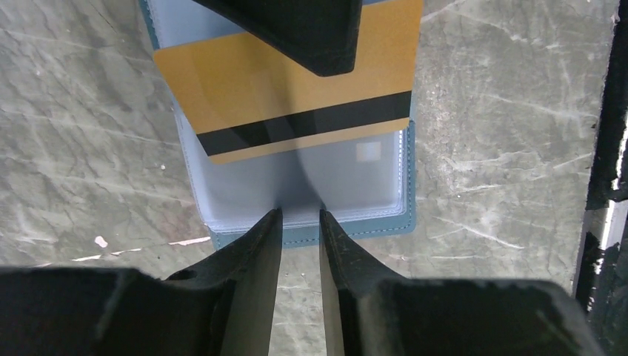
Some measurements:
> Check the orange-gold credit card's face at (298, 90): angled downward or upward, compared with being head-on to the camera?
down
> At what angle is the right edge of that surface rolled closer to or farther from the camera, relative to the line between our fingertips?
6 degrees farther
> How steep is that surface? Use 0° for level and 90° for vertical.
27 degrees
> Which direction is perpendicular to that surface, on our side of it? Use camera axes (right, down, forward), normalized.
(0.09, 0.76, -0.65)
